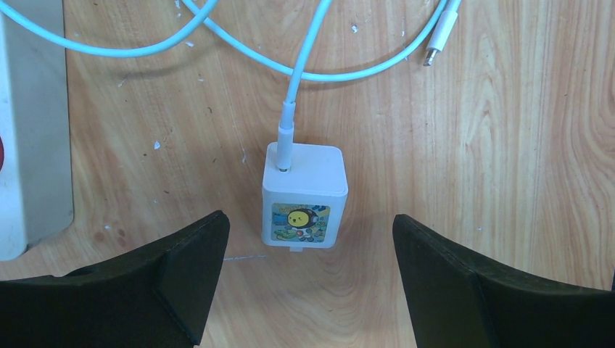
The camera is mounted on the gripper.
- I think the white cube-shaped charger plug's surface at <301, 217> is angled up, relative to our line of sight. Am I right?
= no
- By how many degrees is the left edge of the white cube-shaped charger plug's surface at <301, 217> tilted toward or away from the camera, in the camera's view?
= 0 degrees
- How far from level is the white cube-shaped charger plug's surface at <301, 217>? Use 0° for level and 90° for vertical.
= 18 degrees
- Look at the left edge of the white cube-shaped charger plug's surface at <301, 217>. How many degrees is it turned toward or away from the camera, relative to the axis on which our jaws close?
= toward by 2 degrees
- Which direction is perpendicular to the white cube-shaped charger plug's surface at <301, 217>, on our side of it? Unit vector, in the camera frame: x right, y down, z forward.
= [0.01, 0.58, -0.81]
